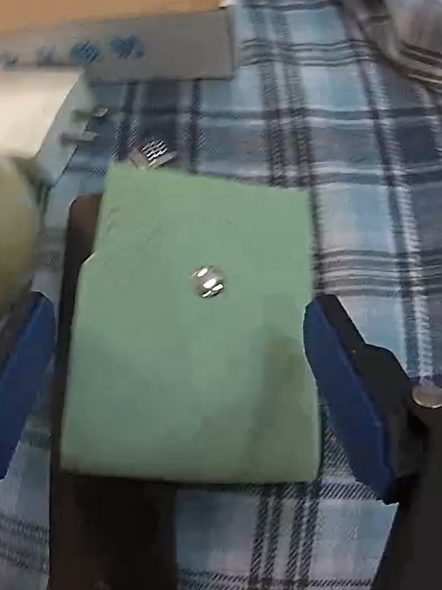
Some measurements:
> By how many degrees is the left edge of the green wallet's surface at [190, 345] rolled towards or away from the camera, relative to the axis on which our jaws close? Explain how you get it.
Normal (right, down, forward): x=0.14, y=-0.31, z=-0.94
Line between the fingertips: x=0.99, y=-0.01, z=0.10
Result: 3° towards the camera.
